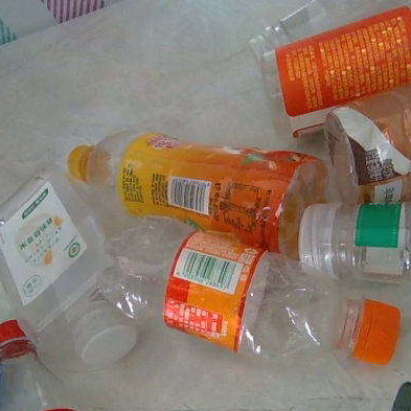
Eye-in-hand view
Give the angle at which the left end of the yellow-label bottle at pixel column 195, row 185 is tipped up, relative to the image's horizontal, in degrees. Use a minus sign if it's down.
12
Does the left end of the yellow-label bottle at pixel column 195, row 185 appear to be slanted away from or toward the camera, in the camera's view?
Away
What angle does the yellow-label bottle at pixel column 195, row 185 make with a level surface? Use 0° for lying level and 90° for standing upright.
1 degree
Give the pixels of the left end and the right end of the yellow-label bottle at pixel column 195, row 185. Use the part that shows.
column 70, row 159 and column 321, row 211
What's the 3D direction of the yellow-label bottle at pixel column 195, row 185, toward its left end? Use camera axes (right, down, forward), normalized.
x=-0.79, y=-0.19, z=0.58
